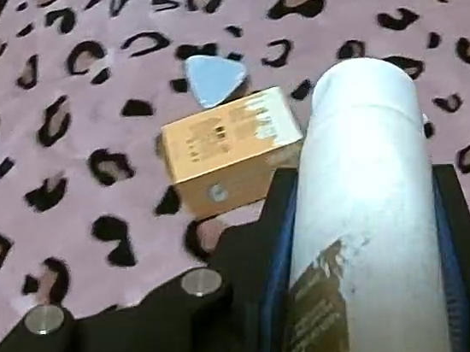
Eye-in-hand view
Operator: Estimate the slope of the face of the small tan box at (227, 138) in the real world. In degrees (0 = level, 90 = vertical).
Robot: 5°
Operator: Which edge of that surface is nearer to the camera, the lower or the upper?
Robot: The lower edge
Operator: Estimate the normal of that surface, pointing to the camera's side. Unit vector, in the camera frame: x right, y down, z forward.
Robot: (-0.21, -0.51, -0.84)
